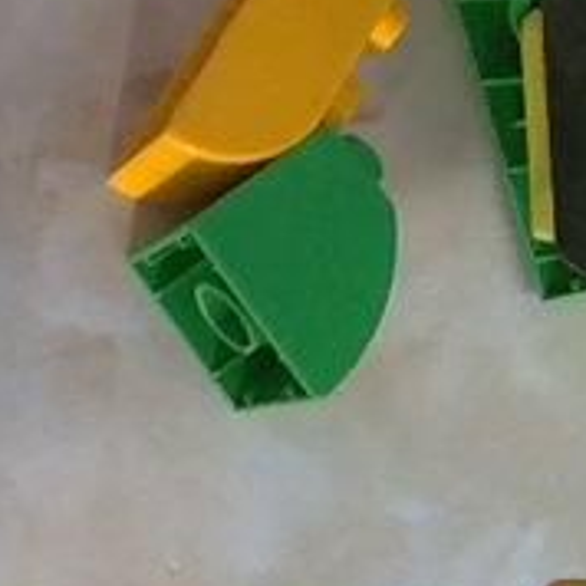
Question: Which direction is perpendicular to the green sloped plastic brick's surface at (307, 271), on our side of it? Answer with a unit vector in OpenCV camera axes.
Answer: x=0.38, y=-0.15, z=-0.91

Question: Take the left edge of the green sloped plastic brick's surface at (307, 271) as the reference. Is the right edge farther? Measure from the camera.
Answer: Yes

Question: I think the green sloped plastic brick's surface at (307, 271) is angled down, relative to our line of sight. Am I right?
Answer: No

